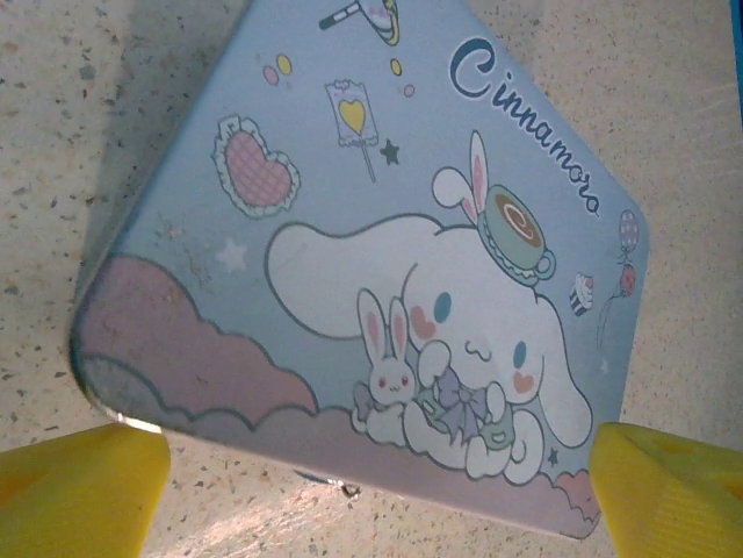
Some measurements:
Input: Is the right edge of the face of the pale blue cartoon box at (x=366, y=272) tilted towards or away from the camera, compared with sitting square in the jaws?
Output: Away.
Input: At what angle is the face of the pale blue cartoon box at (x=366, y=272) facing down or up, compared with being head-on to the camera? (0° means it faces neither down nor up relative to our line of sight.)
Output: 3 deg up.
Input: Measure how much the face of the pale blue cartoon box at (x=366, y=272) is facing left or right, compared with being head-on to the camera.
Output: 35 deg right.
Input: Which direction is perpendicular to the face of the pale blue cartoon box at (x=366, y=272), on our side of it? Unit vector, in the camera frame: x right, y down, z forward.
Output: [0.59, -0.04, -0.81]
